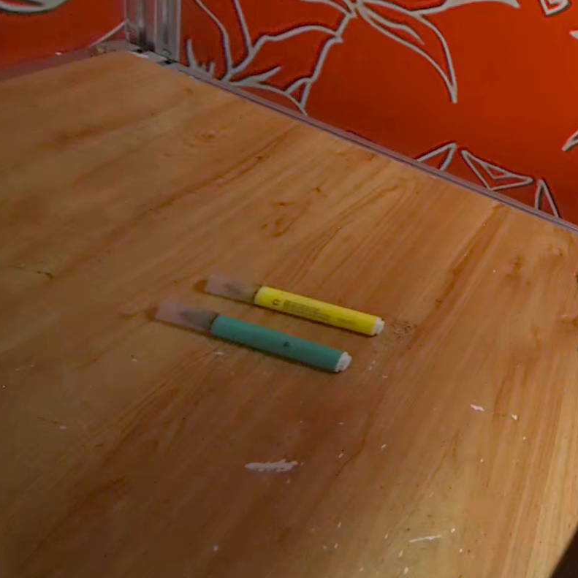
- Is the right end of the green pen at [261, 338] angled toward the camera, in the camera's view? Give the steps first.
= Ends: right [347, 366]; left [159, 306]
Axis, left to right (right, down, forward): (0.83, 0.39, -0.39)
Result: yes
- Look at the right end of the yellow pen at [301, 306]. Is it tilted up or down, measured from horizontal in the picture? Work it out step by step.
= Ends: right [383, 328]; left [206, 281]
Result: down
